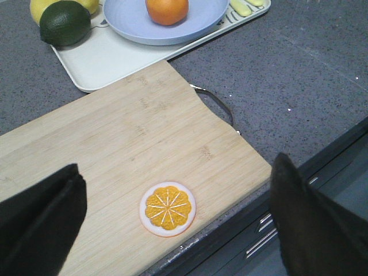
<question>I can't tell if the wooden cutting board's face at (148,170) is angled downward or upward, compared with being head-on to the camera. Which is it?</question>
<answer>upward</answer>
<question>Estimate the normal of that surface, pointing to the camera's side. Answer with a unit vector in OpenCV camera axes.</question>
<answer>(-0.06, -0.57, -0.82)</answer>
